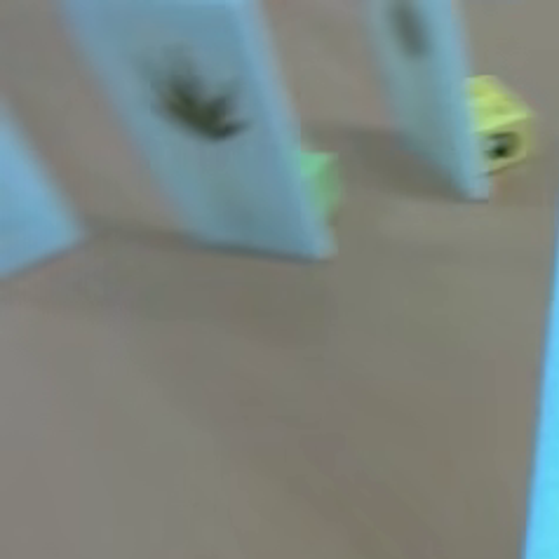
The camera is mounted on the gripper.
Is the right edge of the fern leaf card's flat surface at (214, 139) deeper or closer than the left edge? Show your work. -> Normal (right, down, forward): x=-0.45, y=0.59, z=-0.67
Result: closer
